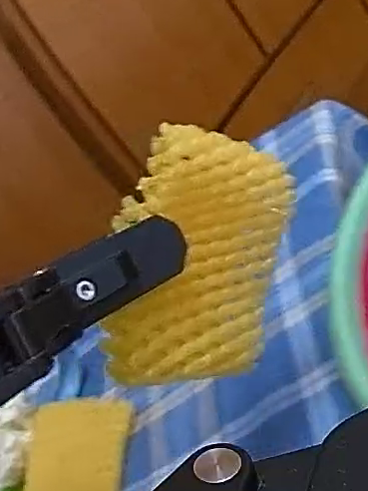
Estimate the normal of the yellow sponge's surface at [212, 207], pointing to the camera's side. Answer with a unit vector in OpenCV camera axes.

x=0.40, y=0.08, z=-0.91

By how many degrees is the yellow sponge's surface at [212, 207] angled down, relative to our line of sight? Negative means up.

2

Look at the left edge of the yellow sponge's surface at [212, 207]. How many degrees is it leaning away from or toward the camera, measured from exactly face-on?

26 degrees toward the camera

